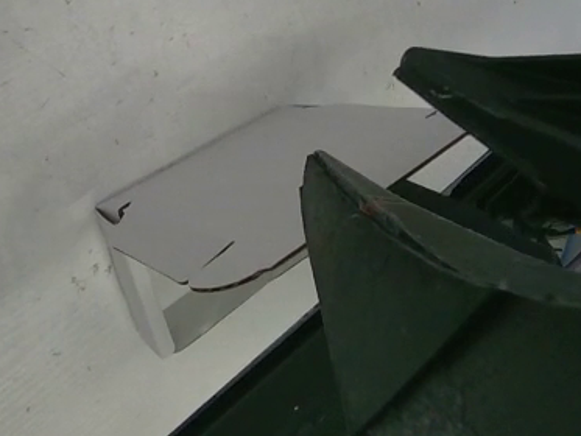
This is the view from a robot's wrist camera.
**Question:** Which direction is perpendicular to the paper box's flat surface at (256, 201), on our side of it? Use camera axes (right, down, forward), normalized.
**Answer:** (-0.26, -0.87, -0.42)

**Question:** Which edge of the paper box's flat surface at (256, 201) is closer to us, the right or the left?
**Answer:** The right edge

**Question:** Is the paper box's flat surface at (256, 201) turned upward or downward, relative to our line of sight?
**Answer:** Upward

